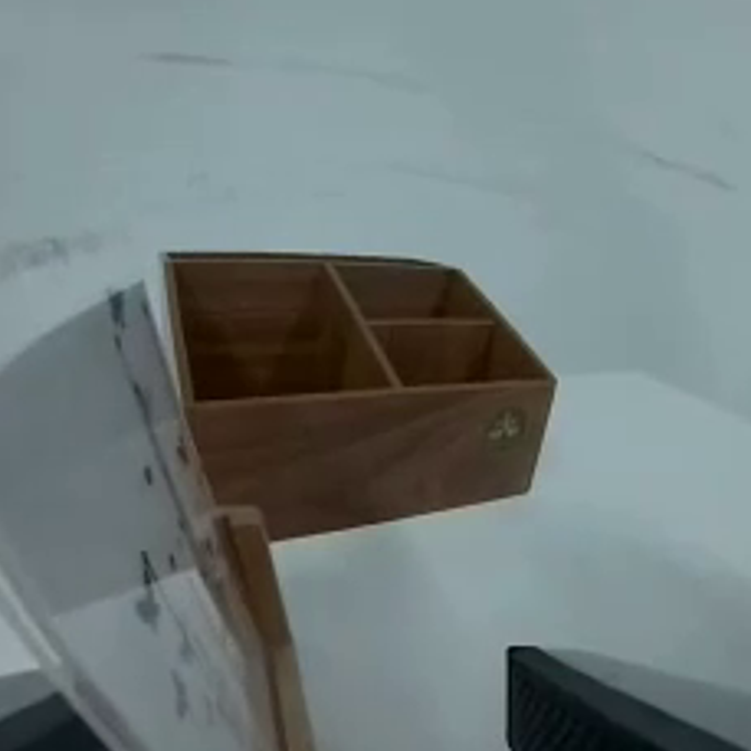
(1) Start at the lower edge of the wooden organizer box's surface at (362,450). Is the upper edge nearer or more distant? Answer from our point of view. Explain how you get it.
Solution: Normal (right, down, forward): [0.39, 0.38, -0.84]
Result: Nearer
